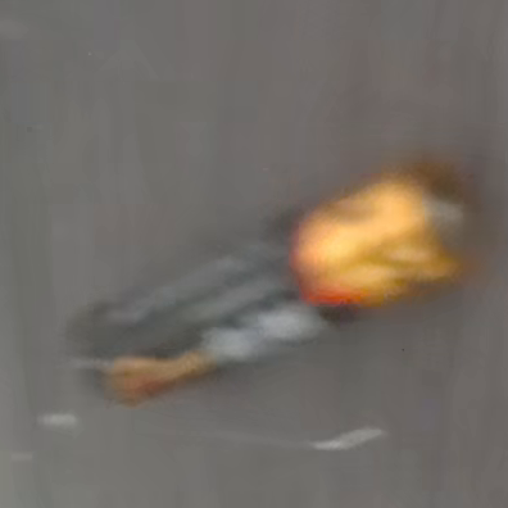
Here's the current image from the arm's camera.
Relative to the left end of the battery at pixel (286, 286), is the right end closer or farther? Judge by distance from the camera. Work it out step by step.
Ends: right (469, 203); left (84, 379)
Axis, left to right (right, down, forward): [0.71, -0.36, -0.61]
Result: Closer.
